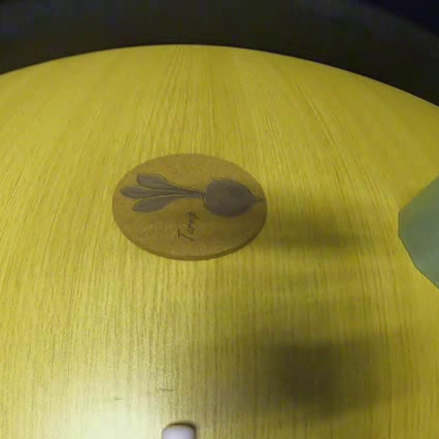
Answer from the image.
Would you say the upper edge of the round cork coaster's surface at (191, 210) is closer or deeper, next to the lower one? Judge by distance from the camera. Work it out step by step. Normal (right, down, forward): [0.14, -0.60, -0.79]
Result: Deeper
